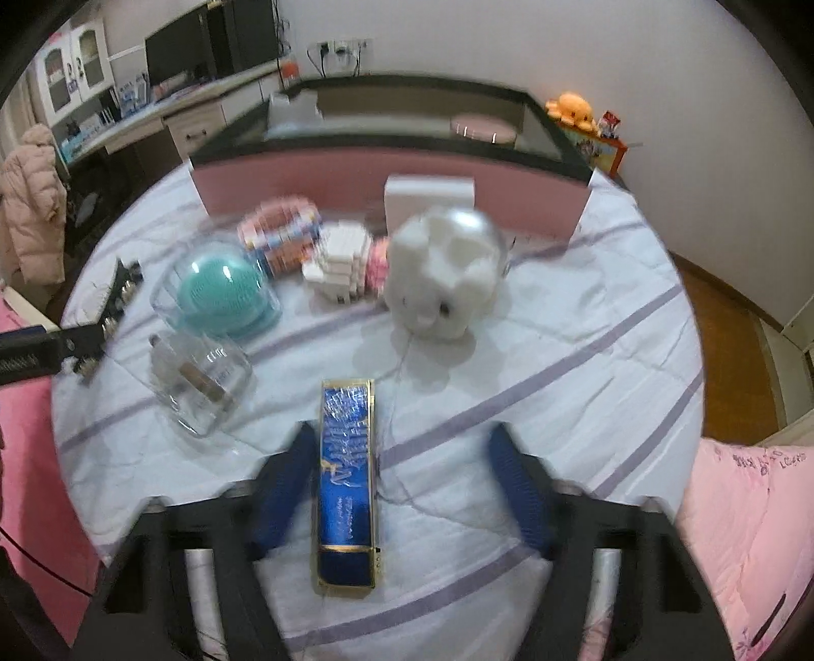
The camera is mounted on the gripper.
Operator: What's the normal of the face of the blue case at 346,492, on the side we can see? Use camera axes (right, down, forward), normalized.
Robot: x=0.01, y=-0.60, z=-0.80
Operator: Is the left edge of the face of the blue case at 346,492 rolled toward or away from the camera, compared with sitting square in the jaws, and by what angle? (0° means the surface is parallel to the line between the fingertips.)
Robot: 0 deg
